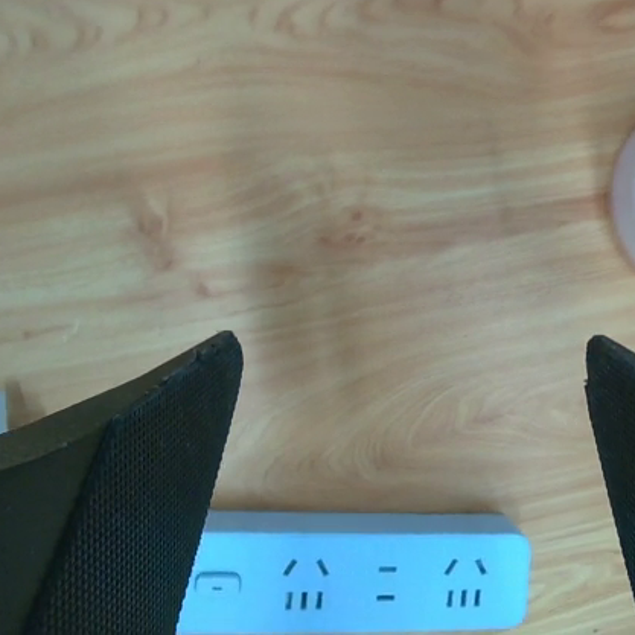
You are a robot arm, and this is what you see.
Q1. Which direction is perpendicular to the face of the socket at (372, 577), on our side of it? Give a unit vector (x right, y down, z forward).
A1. [-0.01, 0.07, -1.00]

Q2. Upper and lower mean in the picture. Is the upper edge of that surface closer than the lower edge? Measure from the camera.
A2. Yes.

